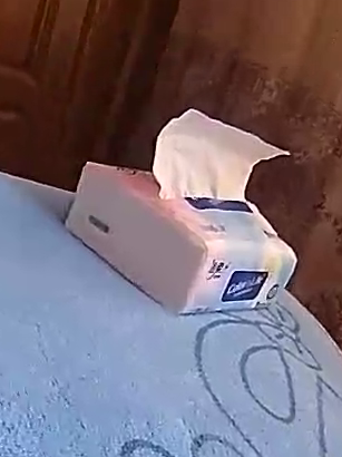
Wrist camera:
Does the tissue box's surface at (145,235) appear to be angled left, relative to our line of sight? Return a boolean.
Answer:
true
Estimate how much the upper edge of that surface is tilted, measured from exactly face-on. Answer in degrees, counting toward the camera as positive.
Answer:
-4
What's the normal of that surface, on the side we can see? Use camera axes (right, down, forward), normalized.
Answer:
[-0.50, -0.08, -0.86]
